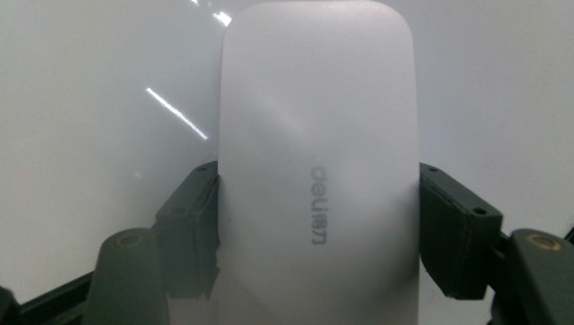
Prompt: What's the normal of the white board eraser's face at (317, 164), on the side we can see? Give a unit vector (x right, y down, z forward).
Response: [-0.01, -0.06, -1.00]

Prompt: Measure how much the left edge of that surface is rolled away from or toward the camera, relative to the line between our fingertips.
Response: 1 degree away from the camera

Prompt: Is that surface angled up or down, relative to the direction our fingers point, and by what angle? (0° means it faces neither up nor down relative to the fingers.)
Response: 21 degrees up

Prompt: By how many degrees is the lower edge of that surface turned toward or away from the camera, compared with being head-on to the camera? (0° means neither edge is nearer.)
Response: 3 degrees toward the camera

